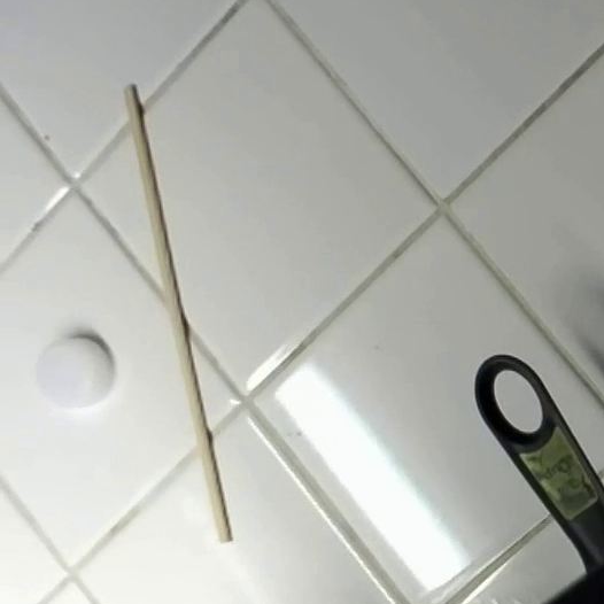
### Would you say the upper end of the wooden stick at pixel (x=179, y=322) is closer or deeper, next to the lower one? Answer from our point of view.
deeper

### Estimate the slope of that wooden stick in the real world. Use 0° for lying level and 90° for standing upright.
1 deg

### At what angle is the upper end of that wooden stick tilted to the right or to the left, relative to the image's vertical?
left by 12 deg

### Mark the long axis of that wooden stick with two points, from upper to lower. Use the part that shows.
(x=128, y=85) and (x=225, y=542)

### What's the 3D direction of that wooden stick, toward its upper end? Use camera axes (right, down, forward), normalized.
(-0.17, -0.98, 0.14)

